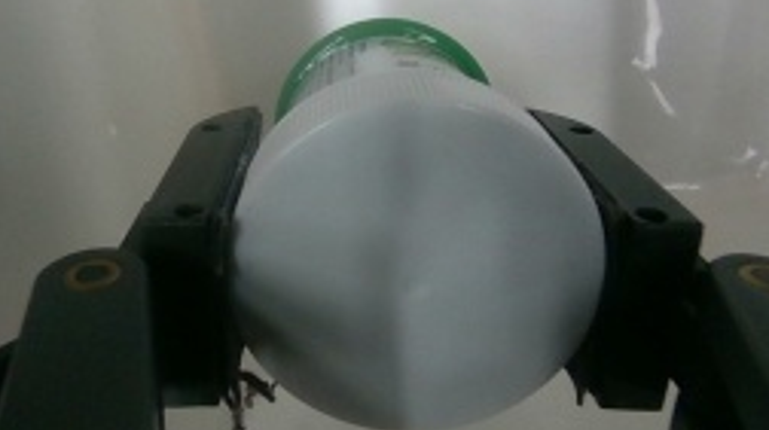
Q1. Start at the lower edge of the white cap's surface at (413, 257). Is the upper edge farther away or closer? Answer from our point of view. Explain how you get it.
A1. Normal (right, down, forward): (0.04, 0.31, -0.95)
Result: Closer.

